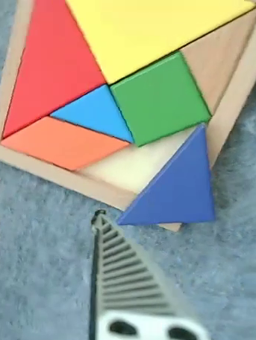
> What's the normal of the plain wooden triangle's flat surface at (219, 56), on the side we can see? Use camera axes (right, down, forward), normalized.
x=-0.07, y=0.24, z=-0.97
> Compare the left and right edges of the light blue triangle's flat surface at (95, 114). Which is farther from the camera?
The left edge
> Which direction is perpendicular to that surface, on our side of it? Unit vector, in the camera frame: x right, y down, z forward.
x=-0.10, y=0.24, z=-0.97
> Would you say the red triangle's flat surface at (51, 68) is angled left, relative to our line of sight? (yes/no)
Yes
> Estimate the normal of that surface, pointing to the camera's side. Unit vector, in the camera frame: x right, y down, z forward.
x=-0.12, y=0.22, z=-0.97
